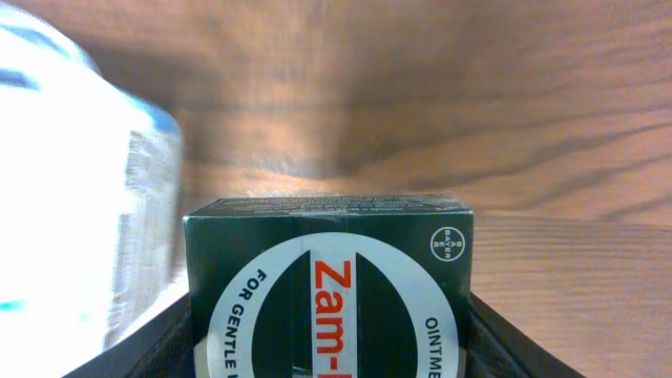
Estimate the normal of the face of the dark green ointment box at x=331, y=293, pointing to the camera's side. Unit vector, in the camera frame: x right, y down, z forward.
x=0.02, y=0.03, z=-1.00
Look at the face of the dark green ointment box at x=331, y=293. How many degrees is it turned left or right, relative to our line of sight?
0 degrees
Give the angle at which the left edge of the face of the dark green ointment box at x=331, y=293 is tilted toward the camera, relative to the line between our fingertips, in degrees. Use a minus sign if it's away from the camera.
1
